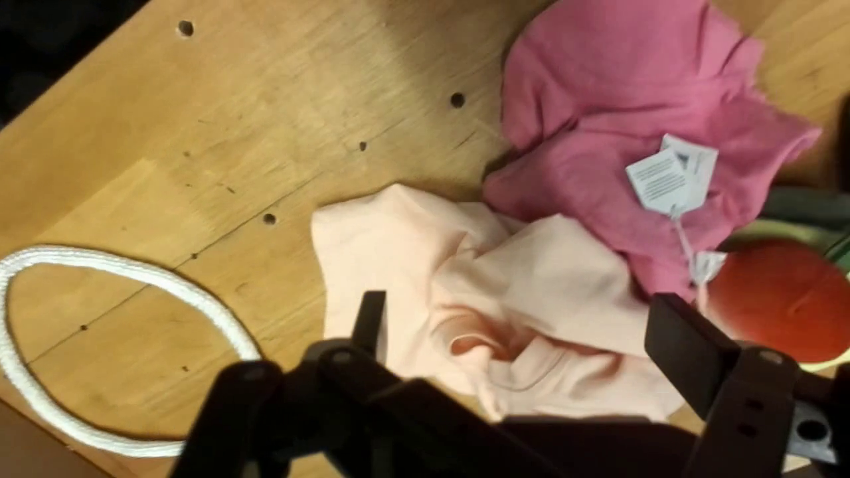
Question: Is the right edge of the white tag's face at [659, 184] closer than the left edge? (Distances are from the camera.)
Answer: no

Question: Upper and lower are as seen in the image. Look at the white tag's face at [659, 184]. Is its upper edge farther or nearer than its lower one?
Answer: farther

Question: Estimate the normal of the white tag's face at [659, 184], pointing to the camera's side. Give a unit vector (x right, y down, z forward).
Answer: (0.09, -0.20, -0.98)

